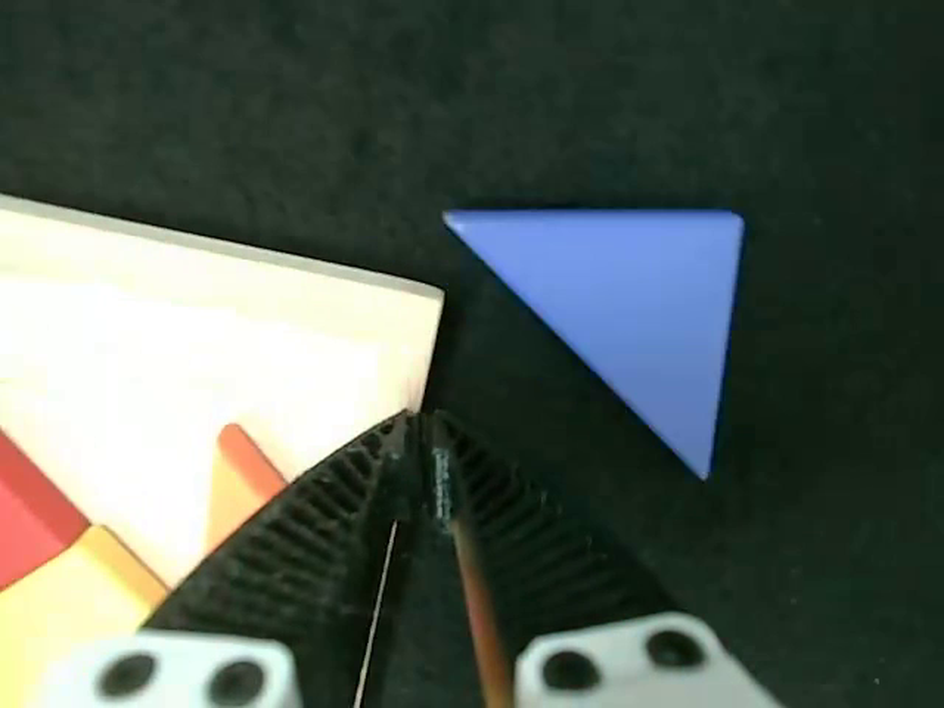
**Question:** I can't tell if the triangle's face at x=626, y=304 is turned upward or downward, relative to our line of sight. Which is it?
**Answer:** downward

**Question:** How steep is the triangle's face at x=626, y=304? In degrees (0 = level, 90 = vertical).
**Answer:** 4 deg

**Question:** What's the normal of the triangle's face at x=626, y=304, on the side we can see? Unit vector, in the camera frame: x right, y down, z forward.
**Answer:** x=0.01, y=0.29, z=-0.96

